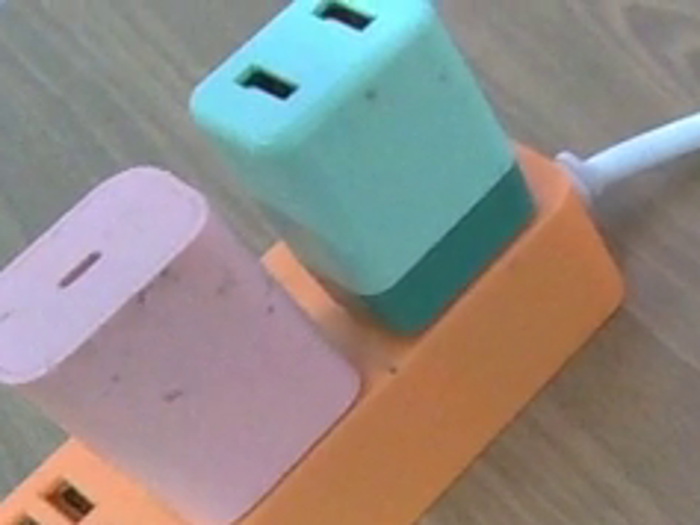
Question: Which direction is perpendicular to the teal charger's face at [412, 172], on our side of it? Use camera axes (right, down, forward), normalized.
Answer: (0.54, 0.33, -0.78)

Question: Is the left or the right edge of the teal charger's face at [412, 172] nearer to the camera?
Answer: The left edge.

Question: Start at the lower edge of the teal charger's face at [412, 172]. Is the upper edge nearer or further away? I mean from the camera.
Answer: Nearer.

